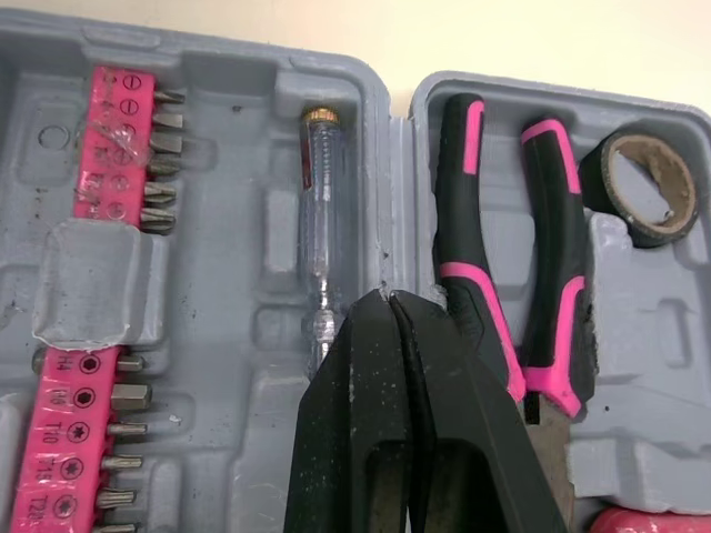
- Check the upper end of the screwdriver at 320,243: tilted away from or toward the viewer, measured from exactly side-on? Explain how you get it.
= Ends: upper 321,107; lower 320,376
Axis, lower to upper (right, down, forward): (-0.02, -0.97, 0.23)
Result: Away
